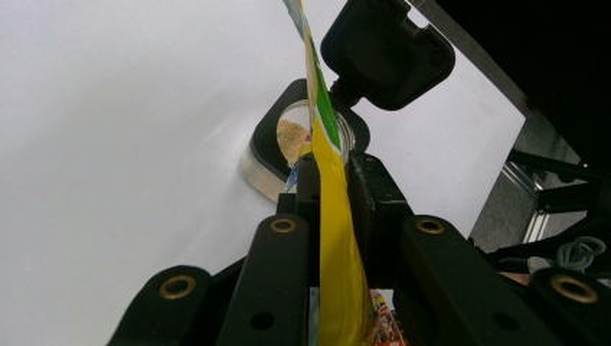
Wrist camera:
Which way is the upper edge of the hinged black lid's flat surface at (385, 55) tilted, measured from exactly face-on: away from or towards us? towards
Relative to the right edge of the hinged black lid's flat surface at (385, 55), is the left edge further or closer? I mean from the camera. further
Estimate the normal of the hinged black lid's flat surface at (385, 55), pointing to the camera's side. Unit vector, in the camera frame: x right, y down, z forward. (-0.49, 0.74, -0.46)
